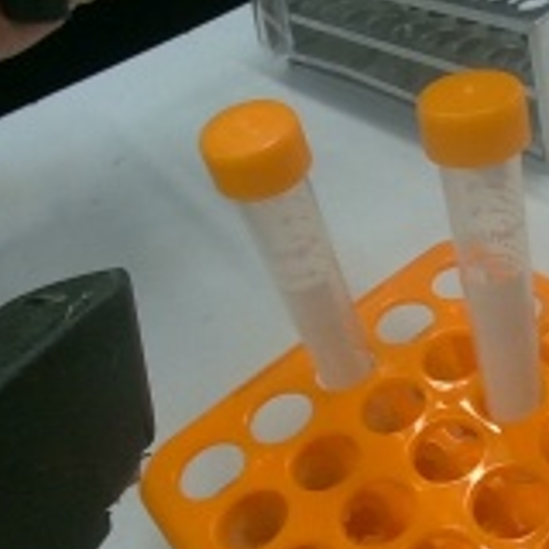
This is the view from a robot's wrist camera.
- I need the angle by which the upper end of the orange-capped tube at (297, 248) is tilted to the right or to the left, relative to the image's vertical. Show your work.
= Ends: upper (236, 105); lower (354, 384)
Result: left by 23°
